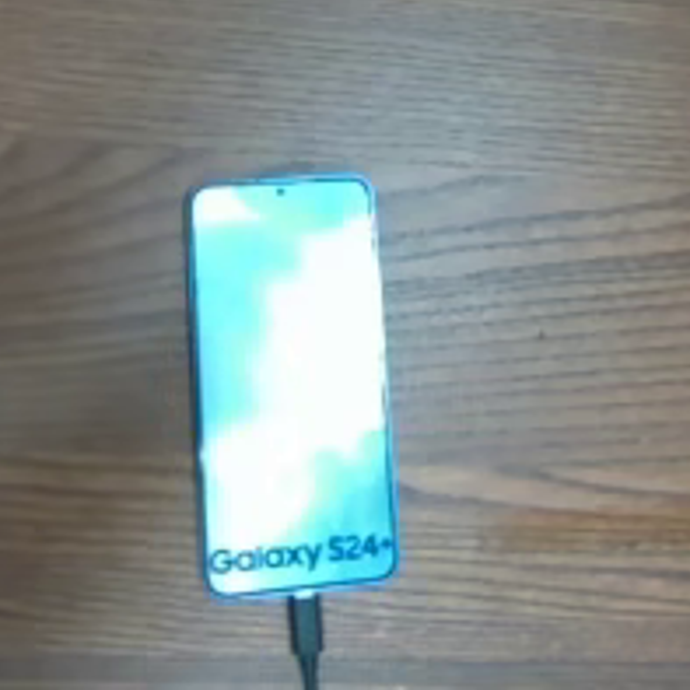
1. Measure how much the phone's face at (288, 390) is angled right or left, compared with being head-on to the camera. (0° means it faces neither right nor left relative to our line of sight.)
right by 4°
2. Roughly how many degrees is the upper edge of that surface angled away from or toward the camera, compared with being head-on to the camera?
toward by 3°
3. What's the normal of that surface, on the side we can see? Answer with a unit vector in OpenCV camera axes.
x=0.12, y=0.02, z=-0.99
